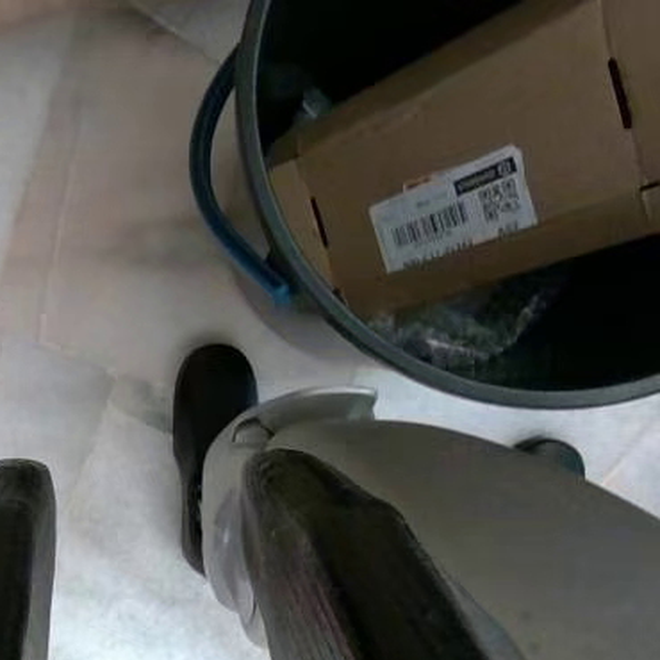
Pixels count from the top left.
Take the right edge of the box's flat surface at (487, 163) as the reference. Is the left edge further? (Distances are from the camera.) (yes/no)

Yes.

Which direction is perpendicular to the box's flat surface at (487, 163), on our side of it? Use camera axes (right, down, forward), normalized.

(-0.45, 0.24, -0.86)

